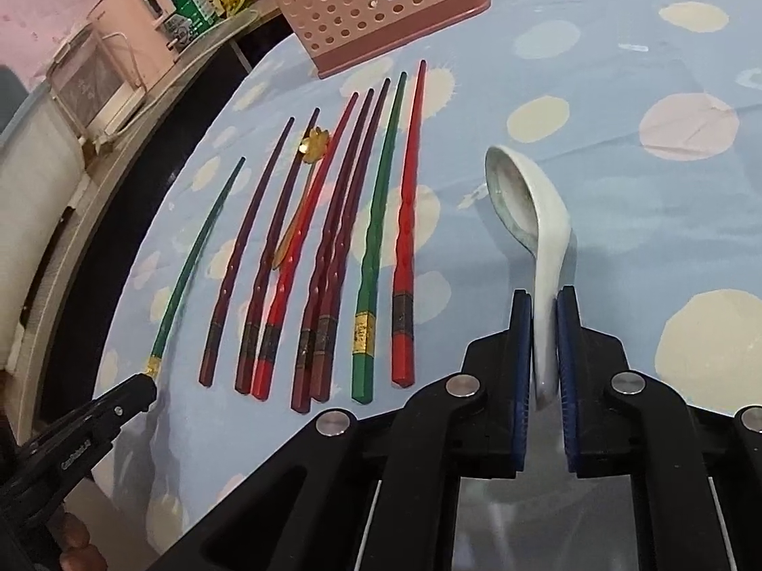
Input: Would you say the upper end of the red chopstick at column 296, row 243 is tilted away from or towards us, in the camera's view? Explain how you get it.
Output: Ends: upper column 356, row 92; lower column 259, row 399
Axis, lower to upper (right, down, forward): (0.15, -0.86, 0.48)
Result: away
